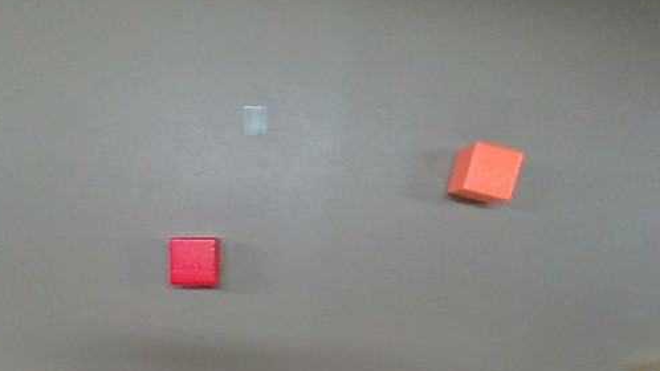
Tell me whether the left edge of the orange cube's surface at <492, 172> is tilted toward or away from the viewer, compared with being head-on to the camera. Toward
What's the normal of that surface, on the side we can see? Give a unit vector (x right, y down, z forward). (0.12, -0.09, -0.99)
